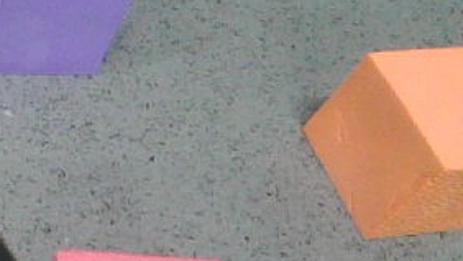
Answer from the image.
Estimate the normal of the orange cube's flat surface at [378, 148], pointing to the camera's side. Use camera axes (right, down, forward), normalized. x=-0.86, y=0.10, z=-0.50
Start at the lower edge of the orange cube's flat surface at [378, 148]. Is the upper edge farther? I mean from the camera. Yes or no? No.
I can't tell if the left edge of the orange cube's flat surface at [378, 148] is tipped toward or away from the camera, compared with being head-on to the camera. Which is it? Away.
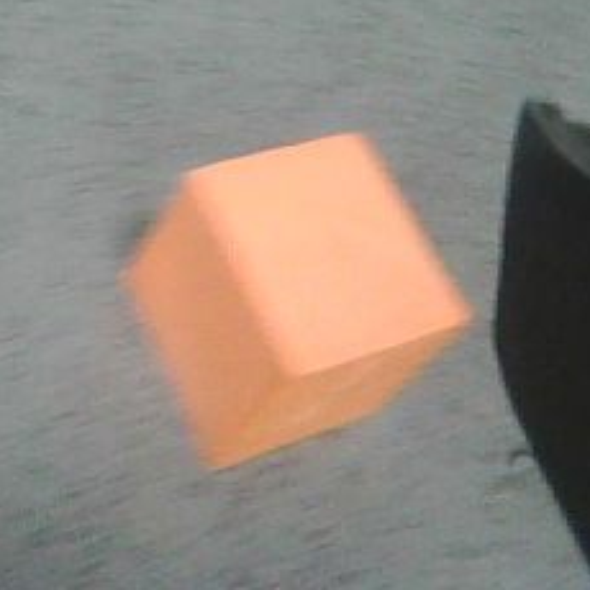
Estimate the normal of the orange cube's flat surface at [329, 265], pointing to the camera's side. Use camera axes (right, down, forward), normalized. x=0.40, y=-0.49, z=-0.77
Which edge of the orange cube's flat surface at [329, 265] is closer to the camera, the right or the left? Left.
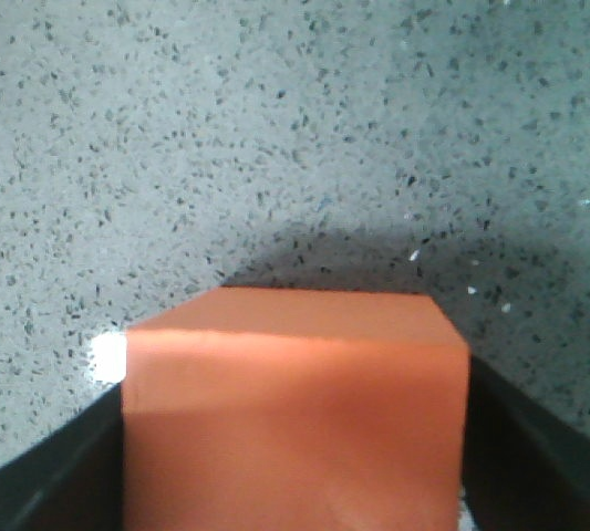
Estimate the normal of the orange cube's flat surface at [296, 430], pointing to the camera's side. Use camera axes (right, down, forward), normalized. x=-0.09, y=0.04, z=-0.99
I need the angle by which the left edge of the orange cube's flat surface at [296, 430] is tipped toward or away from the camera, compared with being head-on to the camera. 6 deg away.
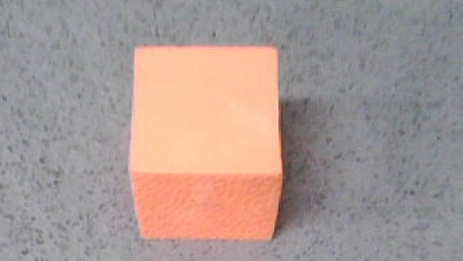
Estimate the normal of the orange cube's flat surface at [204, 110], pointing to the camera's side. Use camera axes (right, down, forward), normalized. x=0.05, y=-0.58, z=-0.81
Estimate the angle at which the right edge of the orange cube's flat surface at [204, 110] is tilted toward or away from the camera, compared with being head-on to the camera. 1 deg away.
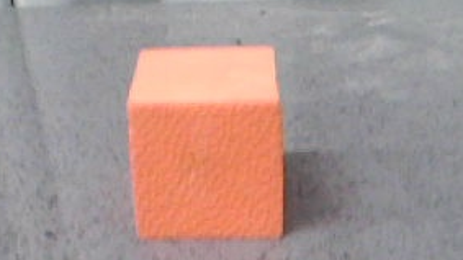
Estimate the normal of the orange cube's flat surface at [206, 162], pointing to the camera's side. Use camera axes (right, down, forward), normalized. x=-0.01, y=0.42, z=-0.91
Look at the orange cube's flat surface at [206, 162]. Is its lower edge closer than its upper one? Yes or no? No.
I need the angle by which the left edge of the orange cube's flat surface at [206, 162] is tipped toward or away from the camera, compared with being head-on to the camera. 2 deg away.
